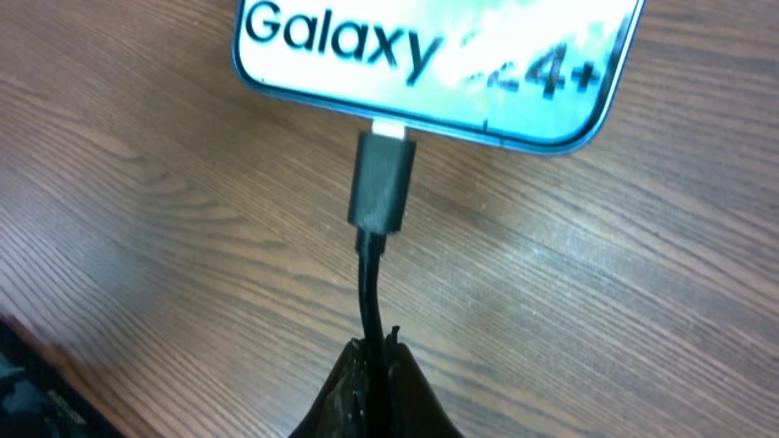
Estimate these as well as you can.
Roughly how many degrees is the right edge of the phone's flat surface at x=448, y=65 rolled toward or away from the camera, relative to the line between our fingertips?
17 degrees toward
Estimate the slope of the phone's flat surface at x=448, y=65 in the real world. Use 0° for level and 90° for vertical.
20 degrees
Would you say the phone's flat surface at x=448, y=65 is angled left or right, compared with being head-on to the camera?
left
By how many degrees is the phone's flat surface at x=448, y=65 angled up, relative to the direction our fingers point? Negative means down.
15
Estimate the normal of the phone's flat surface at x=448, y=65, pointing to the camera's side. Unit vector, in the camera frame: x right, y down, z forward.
(-0.29, 0.16, -0.94)
